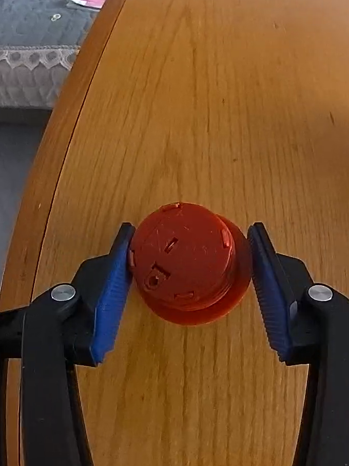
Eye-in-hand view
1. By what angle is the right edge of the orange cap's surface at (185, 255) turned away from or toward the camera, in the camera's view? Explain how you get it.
Normal (right, down, forward): (-0.12, -0.33, -0.94)
Result: 5 degrees toward the camera
